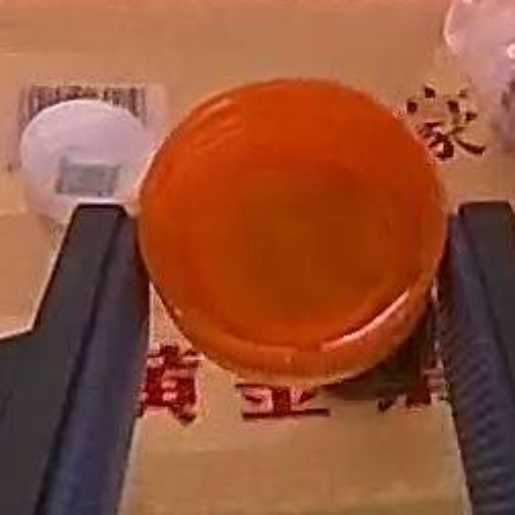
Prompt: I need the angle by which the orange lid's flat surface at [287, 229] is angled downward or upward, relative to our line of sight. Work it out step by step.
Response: Normal (right, down, forward): (0.05, -0.24, -0.97)
Result: 15° upward

